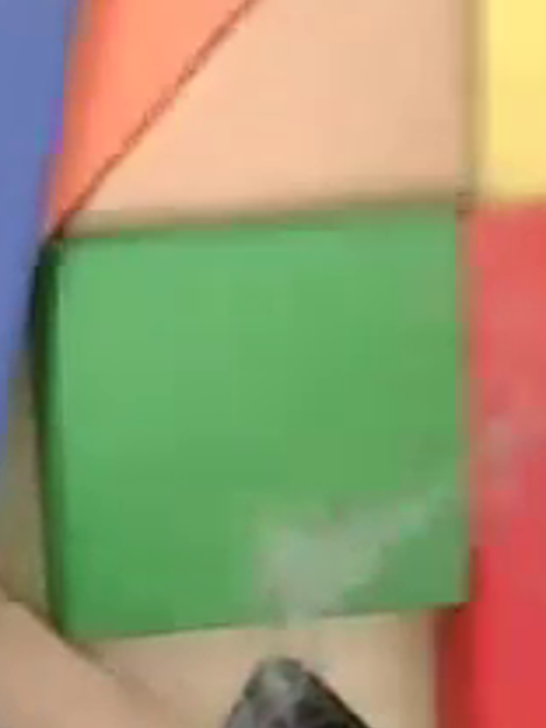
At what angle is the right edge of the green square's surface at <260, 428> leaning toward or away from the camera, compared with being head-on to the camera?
away by 19 degrees
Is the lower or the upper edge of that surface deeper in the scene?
lower
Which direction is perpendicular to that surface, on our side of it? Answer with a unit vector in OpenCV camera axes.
[0.33, 0.15, -0.93]
